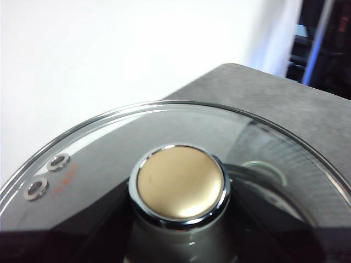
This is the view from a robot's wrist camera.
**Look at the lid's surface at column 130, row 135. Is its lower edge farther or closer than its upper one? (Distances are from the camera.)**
Closer.

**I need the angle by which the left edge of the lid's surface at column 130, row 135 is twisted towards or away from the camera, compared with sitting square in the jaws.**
1° away from the camera.

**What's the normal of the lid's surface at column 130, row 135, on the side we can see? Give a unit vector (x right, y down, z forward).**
(-0.03, -0.68, -0.73)

